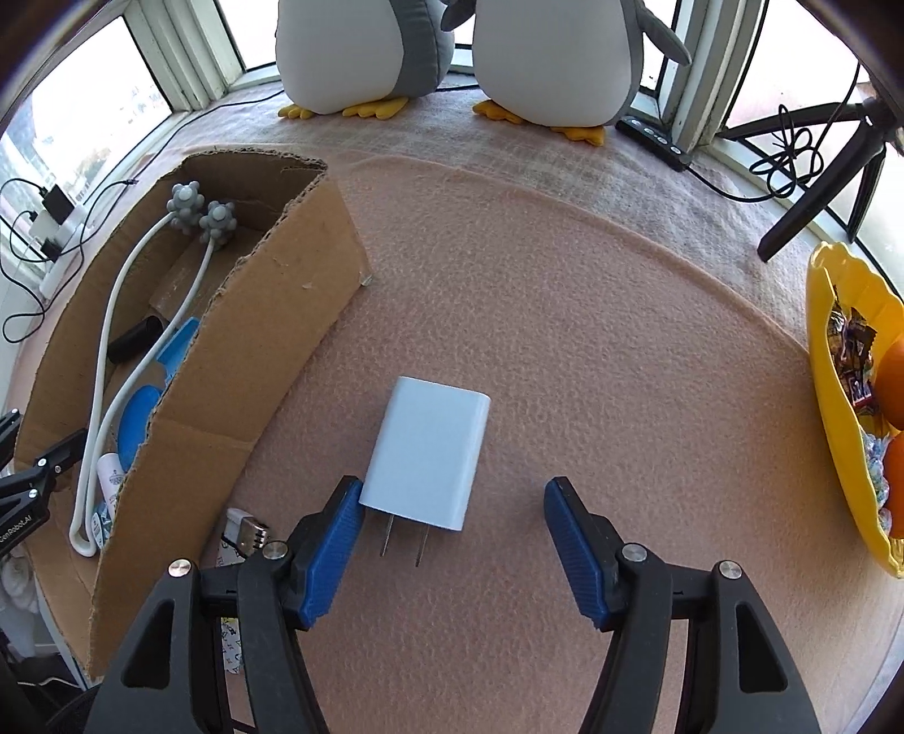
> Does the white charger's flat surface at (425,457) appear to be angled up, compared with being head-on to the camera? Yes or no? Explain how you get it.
Normal (right, down, forward): (-0.04, -0.42, -0.91)
Result: Yes.
